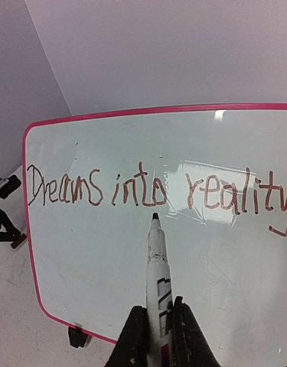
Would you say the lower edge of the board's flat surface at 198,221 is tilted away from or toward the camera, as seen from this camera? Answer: Away.
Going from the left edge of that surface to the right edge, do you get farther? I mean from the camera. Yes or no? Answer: No.
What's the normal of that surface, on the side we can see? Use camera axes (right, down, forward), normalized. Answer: (-0.43, 0.11, -0.90)
